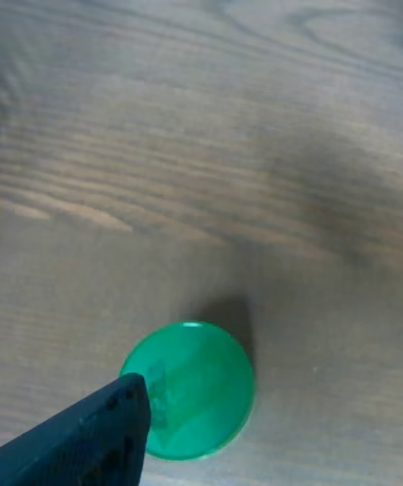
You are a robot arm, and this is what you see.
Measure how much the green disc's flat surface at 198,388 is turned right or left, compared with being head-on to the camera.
1° left
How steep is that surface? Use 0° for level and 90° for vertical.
6°
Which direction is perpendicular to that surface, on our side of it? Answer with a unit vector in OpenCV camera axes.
(0.00, -0.38, -0.92)
